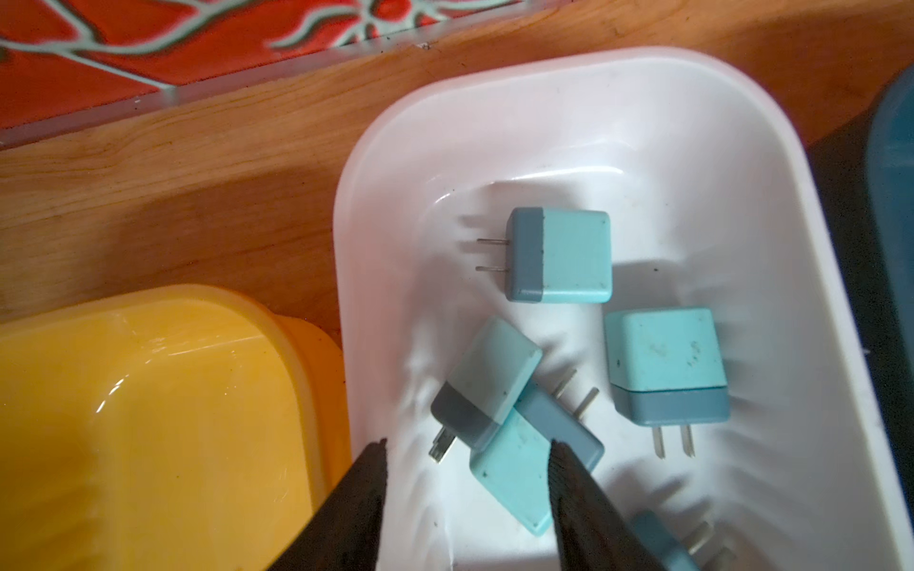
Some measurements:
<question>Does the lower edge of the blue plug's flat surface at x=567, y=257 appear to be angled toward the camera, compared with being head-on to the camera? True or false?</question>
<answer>true</answer>
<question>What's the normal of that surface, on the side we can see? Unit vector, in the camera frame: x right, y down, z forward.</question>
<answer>x=-0.02, y=-0.11, z=-0.99</answer>
